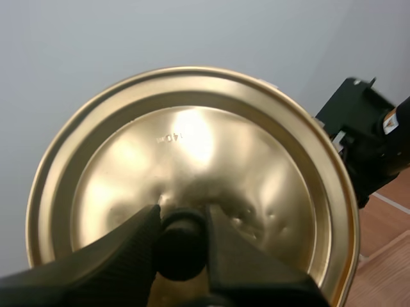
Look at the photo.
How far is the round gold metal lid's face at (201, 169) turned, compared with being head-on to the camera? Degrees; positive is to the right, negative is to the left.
-4

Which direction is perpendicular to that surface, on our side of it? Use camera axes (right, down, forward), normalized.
[-0.05, -0.01, -1.00]

